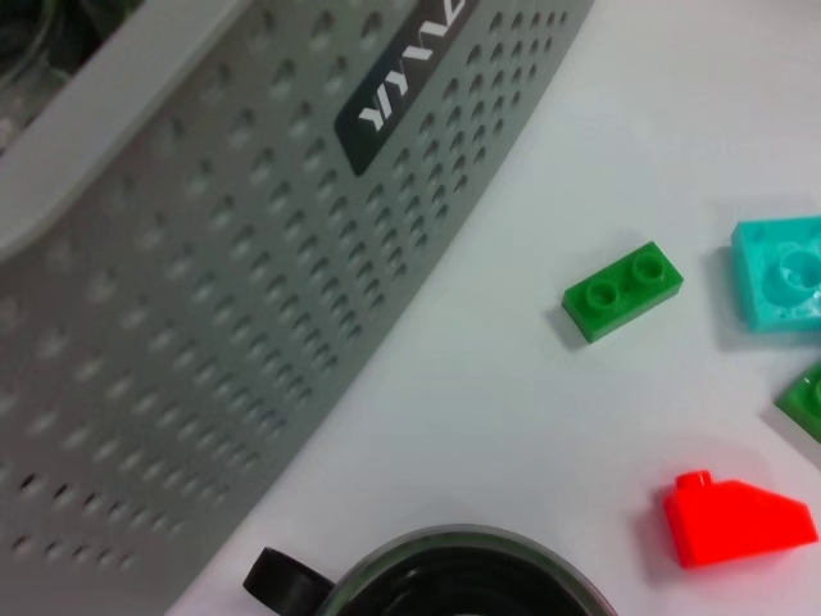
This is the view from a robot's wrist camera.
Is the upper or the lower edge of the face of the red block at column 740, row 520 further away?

Upper.

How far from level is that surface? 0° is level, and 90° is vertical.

3°.

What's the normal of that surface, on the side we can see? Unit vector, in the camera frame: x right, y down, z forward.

[-0.09, -0.38, -0.92]

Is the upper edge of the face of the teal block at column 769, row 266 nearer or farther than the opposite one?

Farther.

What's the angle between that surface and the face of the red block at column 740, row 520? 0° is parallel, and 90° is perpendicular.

5°.

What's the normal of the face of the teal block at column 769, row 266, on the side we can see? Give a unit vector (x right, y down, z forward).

[-0.15, -0.33, -0.93]

